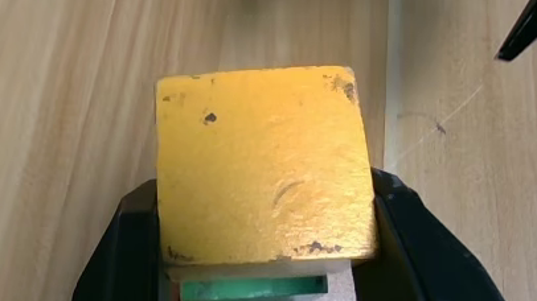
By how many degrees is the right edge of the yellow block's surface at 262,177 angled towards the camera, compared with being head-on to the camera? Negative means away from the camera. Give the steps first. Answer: Normal (right, down, forward): (0.06, -0.39, -0.92)
Result: -3
